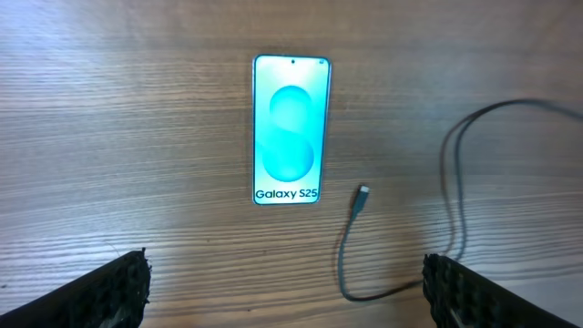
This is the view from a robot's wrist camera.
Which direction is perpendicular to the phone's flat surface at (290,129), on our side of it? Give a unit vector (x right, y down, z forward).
(0.15, 0.32, -0.94)
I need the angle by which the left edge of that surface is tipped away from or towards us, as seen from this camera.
Towards by 9°.
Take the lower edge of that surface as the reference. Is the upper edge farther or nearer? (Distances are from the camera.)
Nearer.
